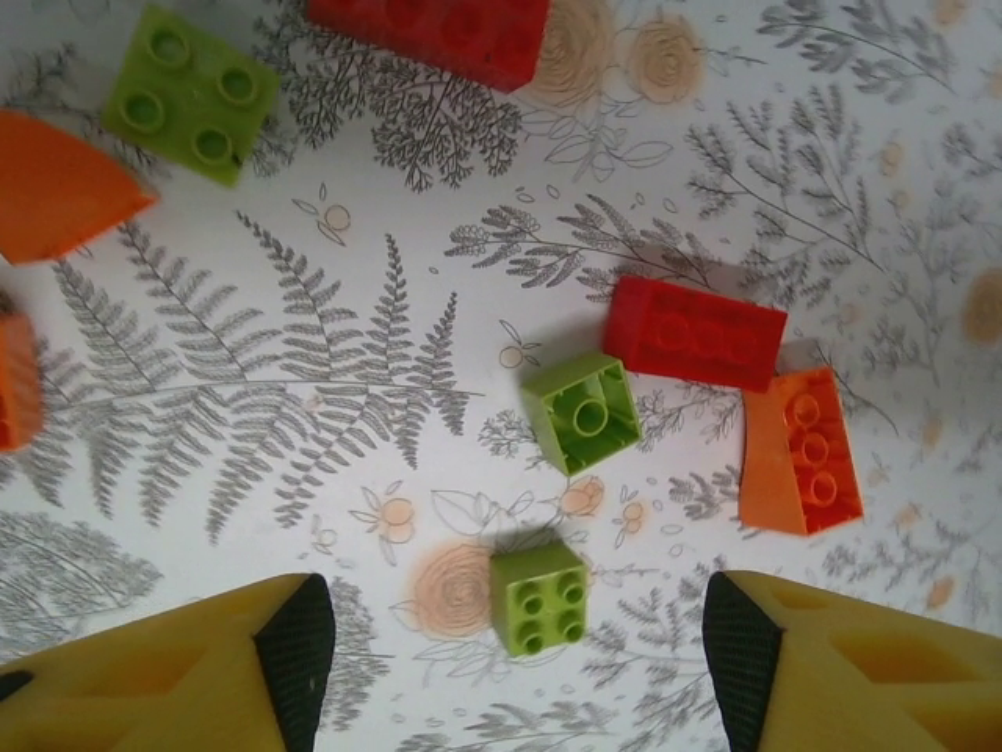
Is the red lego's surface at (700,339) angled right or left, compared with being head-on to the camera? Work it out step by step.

Normal (right, down, forward): x=0.36, y=0.23, z=-0.91
Result: right

